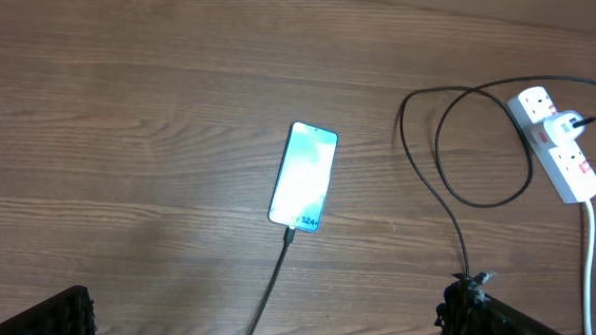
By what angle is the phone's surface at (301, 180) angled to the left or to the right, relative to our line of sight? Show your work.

Normal (right, down, forward): (0.25, -0.21, -0.94)
Result: 15° right

